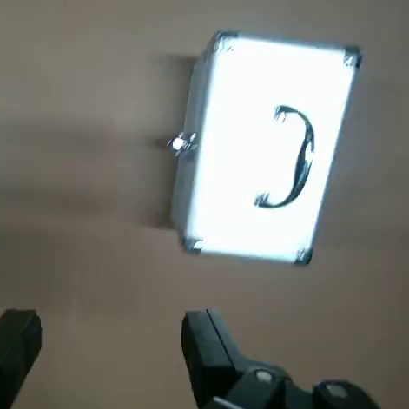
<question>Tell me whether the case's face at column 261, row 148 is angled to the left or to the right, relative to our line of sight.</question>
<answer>right</answer>
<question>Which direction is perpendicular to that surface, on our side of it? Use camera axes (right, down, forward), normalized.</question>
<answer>[0.14, 0.20, -0.97]</answer>
